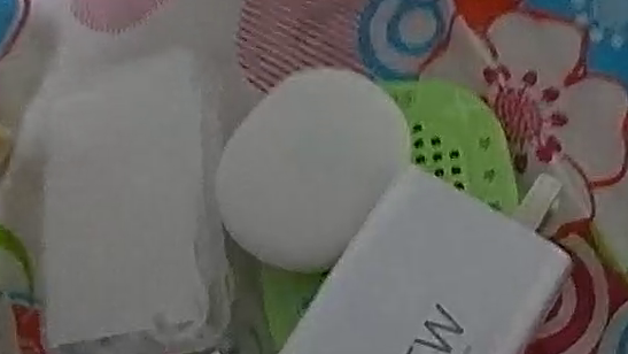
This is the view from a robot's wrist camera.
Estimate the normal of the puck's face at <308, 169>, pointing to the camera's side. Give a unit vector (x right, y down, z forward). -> x=-0.28, y=-0.28, z=-0.92
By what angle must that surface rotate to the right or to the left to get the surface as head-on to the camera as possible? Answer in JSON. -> {"turn": "right", "degrees": 18}
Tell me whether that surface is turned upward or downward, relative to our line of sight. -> Up.
